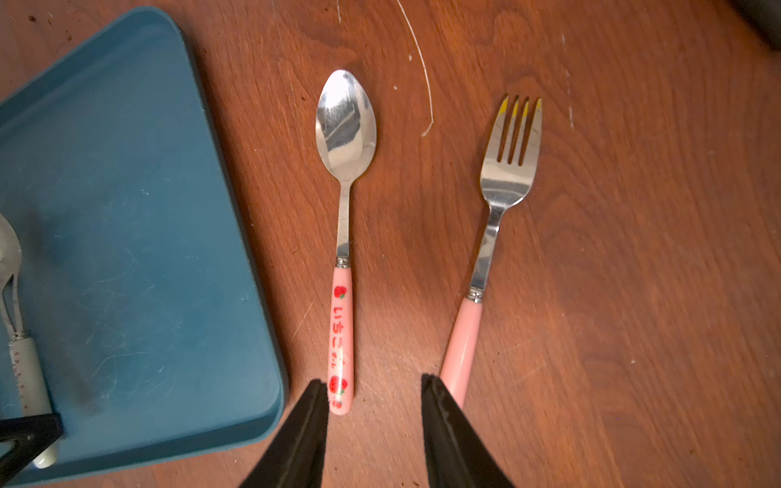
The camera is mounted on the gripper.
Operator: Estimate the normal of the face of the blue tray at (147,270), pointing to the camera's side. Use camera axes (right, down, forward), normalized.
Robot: [-0.16, 0.05, -0.99]
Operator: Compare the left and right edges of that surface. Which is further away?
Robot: left
